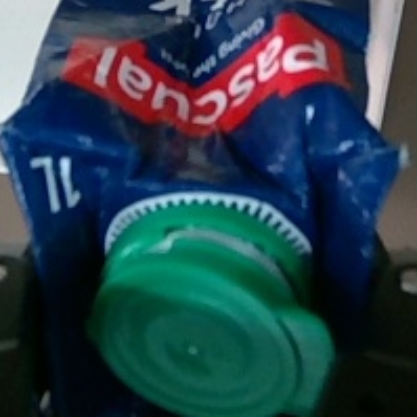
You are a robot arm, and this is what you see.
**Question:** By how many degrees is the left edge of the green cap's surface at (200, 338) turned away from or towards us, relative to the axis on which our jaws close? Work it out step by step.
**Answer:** Normal (right, down, forward): x=-0.24, y=0.62, z=-0.75
Line between the fingertips: x=1.00, y=0.00, z=-0.07
Result: away from us by 11 degrees

